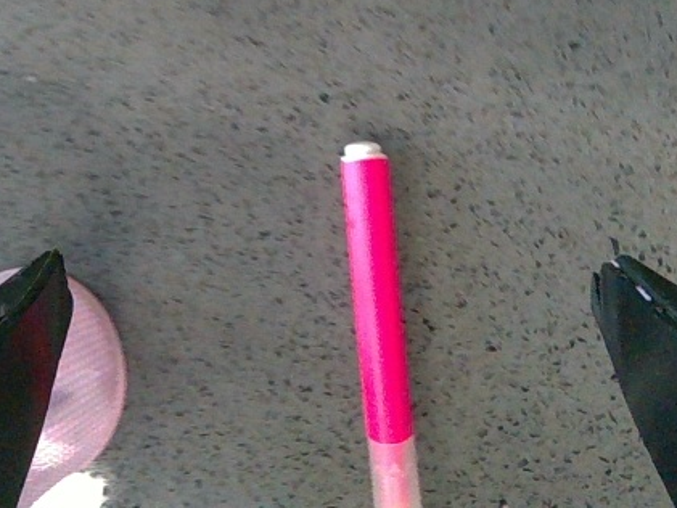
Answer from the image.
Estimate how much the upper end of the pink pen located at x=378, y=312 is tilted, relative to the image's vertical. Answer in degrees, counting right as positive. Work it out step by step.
Ends: upper x=361, y=142; lower x=397, y=507
Result: -6
